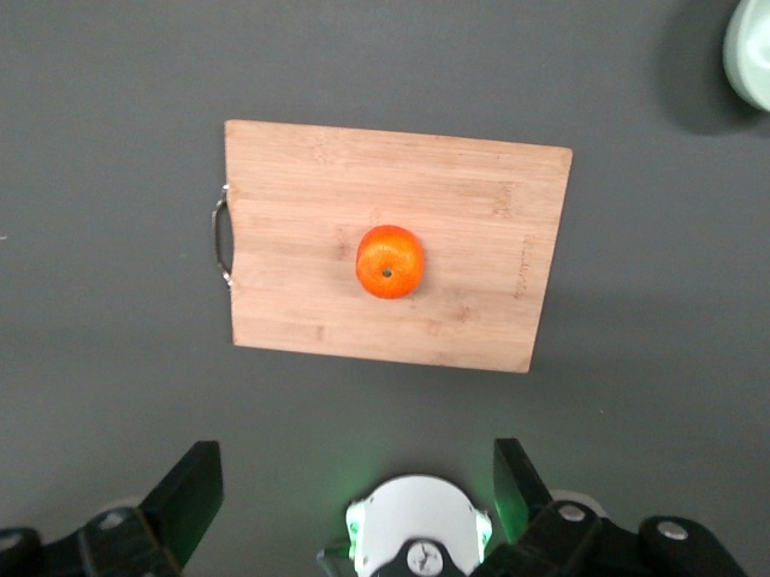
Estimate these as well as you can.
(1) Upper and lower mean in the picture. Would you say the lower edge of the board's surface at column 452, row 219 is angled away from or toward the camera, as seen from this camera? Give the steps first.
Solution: Normal (right, down, forward): (-0.06, 0.32, -0.94)
Result: Away.
